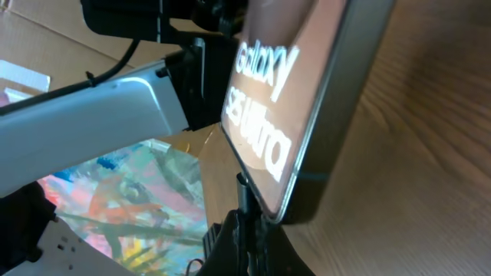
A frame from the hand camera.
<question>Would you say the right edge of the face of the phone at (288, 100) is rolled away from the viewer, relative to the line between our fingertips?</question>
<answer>no</answer>
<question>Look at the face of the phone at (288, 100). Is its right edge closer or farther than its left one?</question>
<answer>closer</answer>
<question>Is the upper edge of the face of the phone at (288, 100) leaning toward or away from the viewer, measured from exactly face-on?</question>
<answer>away from the viewer</answer>
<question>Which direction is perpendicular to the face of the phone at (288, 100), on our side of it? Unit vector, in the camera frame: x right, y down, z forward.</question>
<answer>(-0.93, -0.17, -0.32)</answer>
